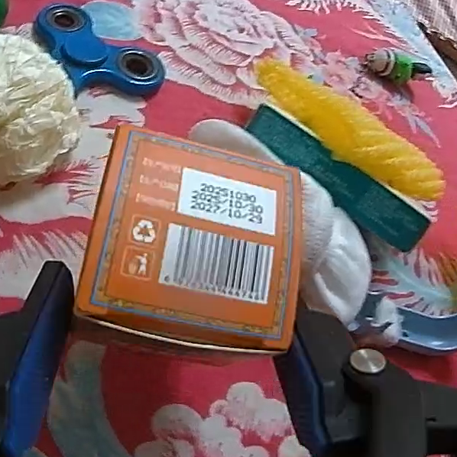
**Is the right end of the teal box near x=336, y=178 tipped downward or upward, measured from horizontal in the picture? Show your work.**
Ends: right x=417, y=243; left x=253, y=115
Result: down

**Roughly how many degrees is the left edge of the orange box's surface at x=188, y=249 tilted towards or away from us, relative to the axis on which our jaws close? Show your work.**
Normal (right, down, forward): (0.29, -0.32, -0.90)
Line between the fingertips: (0.99, -0.01, 0.14)
Result: 10° towards

